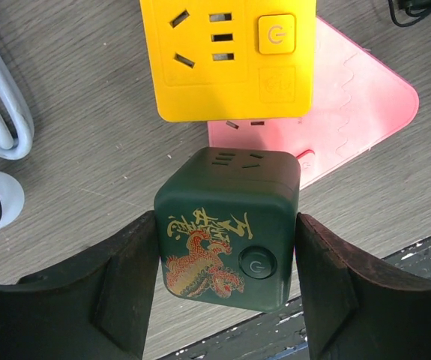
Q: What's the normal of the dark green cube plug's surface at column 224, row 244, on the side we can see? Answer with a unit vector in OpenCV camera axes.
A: (-0.24, 0.36, -0.90)
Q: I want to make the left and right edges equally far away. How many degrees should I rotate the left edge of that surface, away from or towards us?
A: Turn it 14 degrees towards us.
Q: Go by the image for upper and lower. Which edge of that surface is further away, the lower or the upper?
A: Lower.
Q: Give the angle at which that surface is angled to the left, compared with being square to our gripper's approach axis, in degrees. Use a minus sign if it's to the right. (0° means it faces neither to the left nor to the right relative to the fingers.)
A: 13
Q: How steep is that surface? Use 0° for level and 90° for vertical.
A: 18 degrees.
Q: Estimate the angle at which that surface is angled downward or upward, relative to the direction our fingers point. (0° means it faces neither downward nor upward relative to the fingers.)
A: 28 degrees up.
